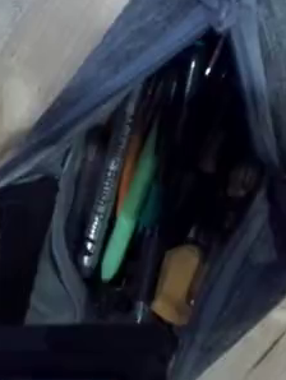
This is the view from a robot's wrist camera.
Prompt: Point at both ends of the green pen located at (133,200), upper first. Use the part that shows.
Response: (160,123) and (105,281)

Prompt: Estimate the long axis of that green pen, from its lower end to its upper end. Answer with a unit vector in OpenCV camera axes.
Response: (0.31, -0.90, -0.30)

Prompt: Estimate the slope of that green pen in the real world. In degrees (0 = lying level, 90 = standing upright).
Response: 4°

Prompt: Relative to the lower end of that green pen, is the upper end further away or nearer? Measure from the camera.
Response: nearer

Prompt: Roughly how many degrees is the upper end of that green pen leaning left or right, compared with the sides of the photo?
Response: right by 19°

